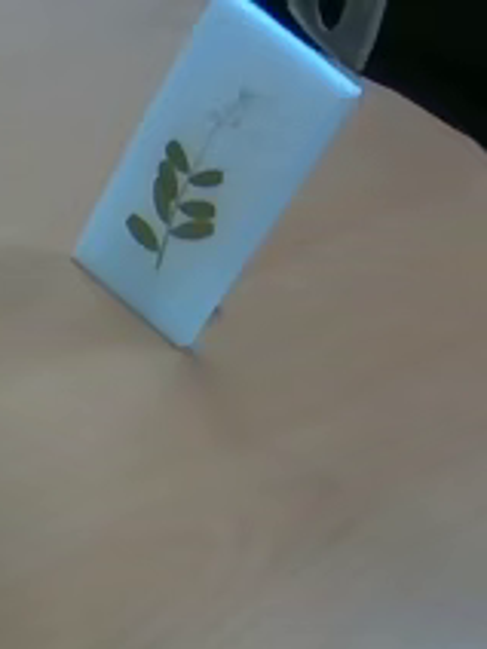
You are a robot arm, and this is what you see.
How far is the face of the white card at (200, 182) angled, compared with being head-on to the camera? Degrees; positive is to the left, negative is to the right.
35
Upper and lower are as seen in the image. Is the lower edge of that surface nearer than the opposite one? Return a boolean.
false
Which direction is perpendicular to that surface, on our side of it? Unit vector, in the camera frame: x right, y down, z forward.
(-0.54, 0.23, -0.81)
